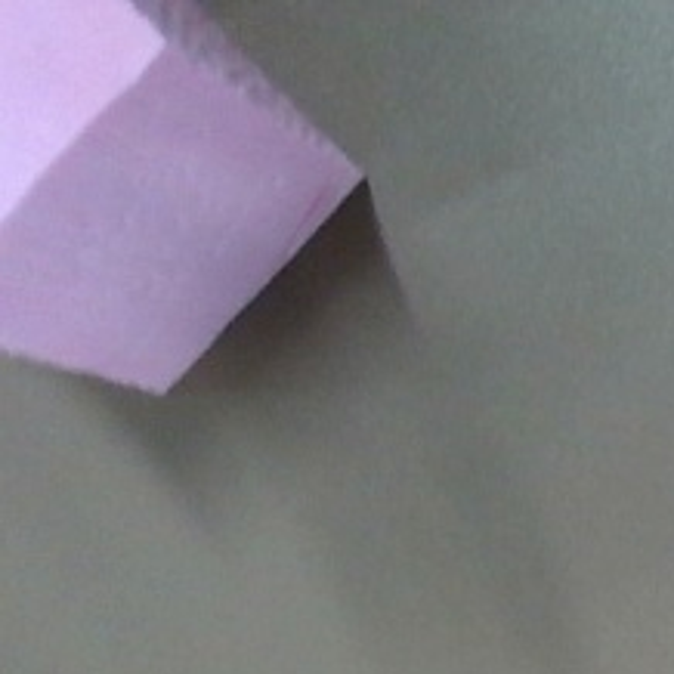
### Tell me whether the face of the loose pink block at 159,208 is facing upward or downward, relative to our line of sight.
Downward.

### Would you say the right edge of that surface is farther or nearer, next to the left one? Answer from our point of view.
Farther.

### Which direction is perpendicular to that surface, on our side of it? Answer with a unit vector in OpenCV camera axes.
[0.60, 0.65, -0.46]

